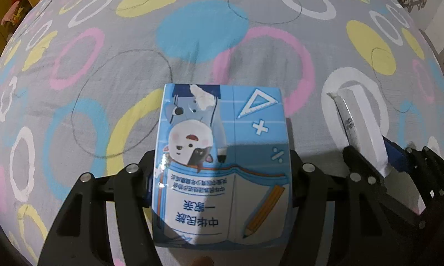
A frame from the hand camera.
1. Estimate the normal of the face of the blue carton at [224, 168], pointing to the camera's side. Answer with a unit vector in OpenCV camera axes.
[0.08, -0.26, -0.96]
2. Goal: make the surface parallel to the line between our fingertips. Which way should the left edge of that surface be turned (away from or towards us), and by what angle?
turn it away from us by 3°
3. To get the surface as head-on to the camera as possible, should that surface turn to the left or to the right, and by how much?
turn it to the left by 5°
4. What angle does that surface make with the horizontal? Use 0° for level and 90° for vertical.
5°
